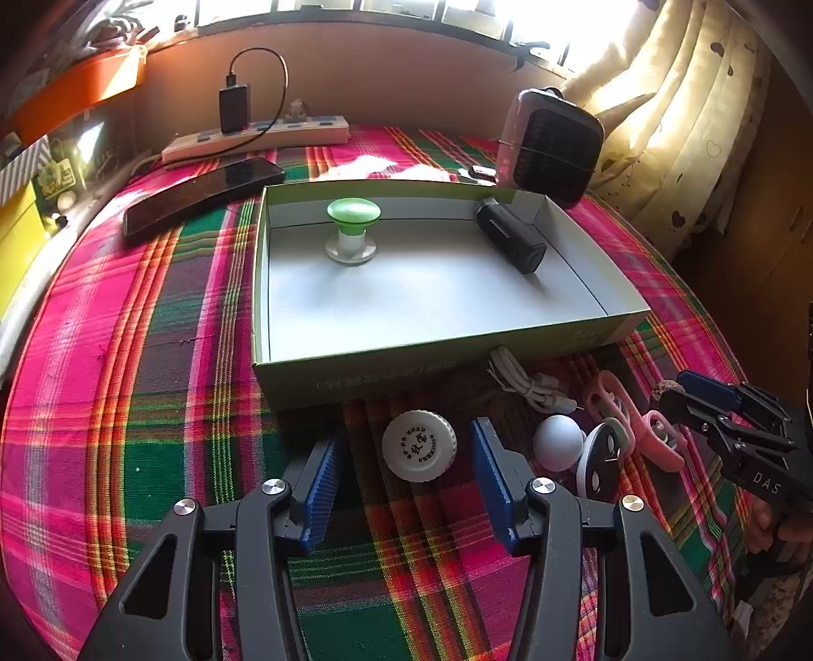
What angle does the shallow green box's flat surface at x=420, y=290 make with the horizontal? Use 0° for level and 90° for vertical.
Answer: 1 degree.
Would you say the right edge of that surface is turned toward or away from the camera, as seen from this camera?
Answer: Away.
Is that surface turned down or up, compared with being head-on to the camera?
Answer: Up.
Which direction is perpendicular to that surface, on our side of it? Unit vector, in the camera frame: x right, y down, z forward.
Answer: (0.18, -0.62, -0.76)
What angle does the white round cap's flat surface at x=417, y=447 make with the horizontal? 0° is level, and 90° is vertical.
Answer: 30 degrees.
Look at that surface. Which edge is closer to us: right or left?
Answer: Right.
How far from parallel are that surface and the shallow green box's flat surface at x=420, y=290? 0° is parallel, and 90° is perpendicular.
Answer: 30 degrees.
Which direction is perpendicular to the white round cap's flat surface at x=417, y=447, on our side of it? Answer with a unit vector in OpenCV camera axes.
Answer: (-0.19, -0.31, -0.93)
